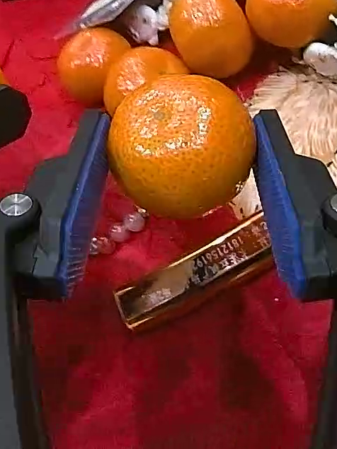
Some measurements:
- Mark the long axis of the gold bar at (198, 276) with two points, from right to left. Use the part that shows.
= (275, 232) and (119, 315)
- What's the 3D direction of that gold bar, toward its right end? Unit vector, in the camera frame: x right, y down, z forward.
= [0.85, -0.49, -0.16]
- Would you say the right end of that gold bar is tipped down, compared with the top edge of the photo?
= No.
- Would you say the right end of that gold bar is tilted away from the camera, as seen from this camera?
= No.
